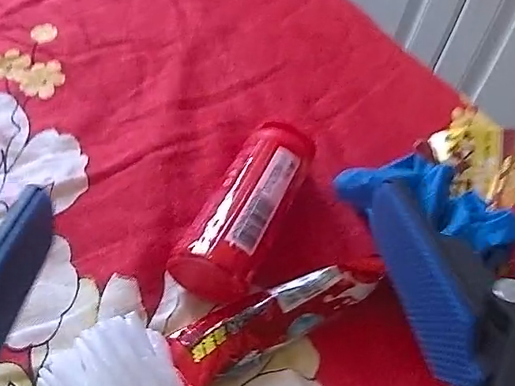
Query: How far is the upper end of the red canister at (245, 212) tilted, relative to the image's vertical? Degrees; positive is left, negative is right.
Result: -31
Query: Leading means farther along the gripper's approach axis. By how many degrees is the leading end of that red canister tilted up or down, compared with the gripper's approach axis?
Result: 23 deg up
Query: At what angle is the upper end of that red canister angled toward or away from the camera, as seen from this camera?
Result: 35 deg away
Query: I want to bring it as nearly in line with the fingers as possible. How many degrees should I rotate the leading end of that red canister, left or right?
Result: turn it 31 deg left
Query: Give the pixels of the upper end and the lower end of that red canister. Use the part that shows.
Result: (294, 127) and (194, 295)
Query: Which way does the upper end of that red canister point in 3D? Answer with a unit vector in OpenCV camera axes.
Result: [0.41, -0.70, 0.58]
